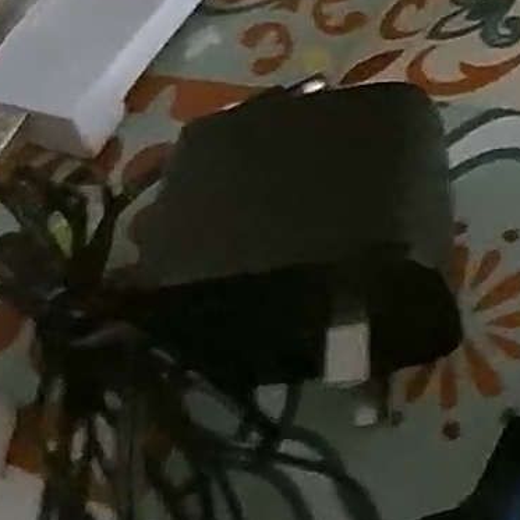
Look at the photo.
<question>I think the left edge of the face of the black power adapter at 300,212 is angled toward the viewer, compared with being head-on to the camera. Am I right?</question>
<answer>No</answer>
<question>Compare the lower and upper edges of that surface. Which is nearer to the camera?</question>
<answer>Lower</answer>
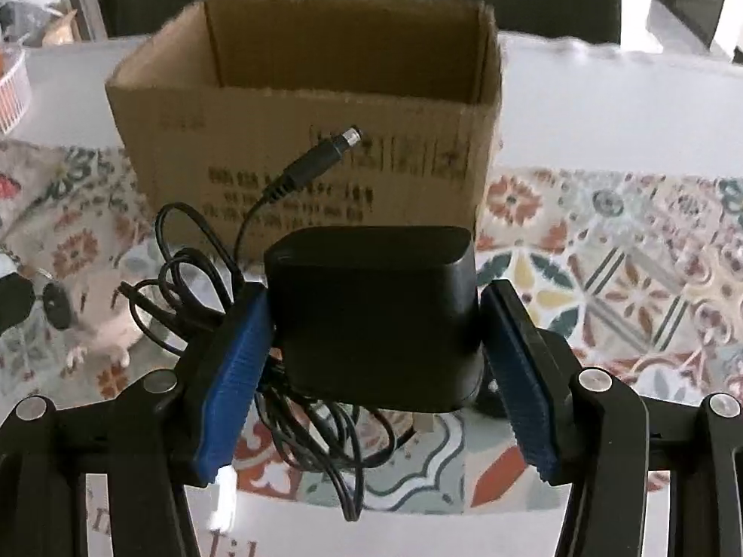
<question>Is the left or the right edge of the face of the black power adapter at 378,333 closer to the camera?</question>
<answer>Right</answer>
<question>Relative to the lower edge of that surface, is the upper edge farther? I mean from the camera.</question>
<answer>No</answer>
